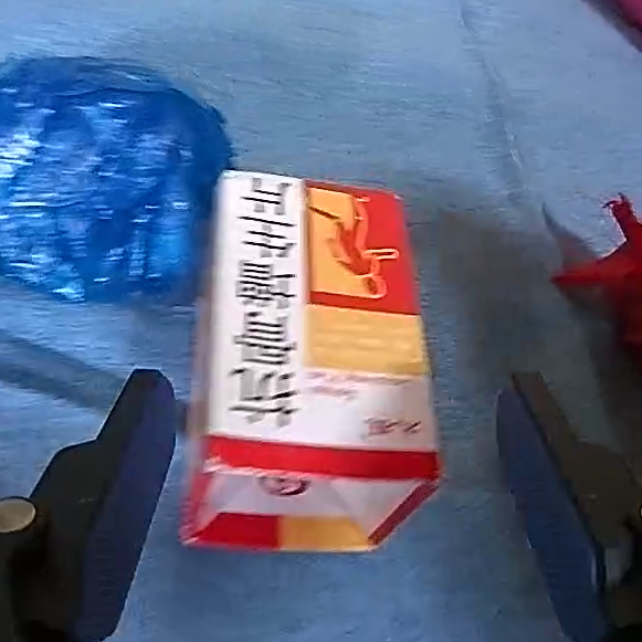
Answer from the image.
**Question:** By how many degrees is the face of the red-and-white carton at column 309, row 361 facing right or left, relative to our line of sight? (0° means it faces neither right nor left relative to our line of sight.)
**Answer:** right by 15 degrees

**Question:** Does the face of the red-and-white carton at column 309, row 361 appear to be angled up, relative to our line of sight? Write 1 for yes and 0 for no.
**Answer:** 1

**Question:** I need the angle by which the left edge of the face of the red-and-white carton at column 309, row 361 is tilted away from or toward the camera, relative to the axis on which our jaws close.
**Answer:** toward the camera by 14 degrees

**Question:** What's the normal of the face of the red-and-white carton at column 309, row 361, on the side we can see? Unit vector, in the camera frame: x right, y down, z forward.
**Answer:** [0.25, -0.54, -0.81]

